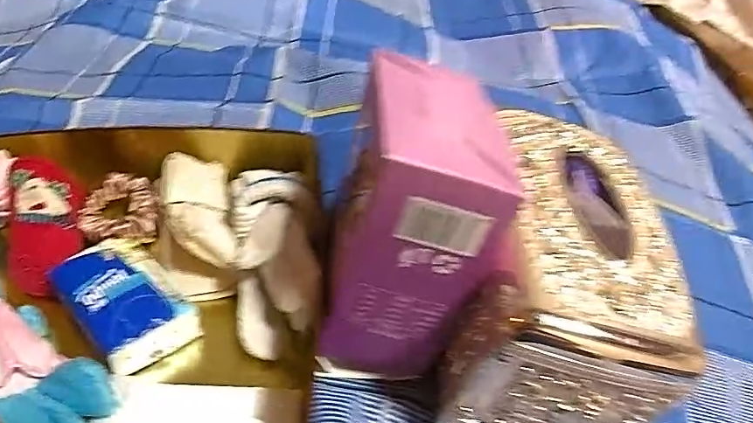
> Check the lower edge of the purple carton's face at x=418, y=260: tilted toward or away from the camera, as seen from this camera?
away
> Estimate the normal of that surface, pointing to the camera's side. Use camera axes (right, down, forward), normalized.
(-0.01, 0.61, -0.79)
